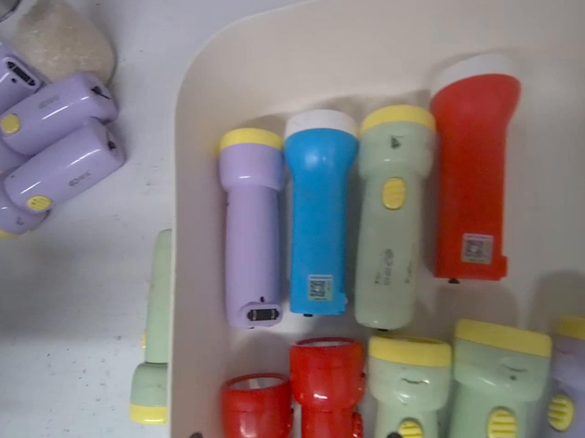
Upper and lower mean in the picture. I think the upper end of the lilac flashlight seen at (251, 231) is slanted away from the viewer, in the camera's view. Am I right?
Yes
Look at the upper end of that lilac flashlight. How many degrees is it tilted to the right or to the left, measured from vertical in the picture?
To the left by 1°
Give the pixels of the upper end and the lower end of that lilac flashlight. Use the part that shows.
(250, 128) and (253, 327)
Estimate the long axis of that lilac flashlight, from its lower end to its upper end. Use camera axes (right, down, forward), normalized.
x=-0.02, y=-0.98, z=0.21
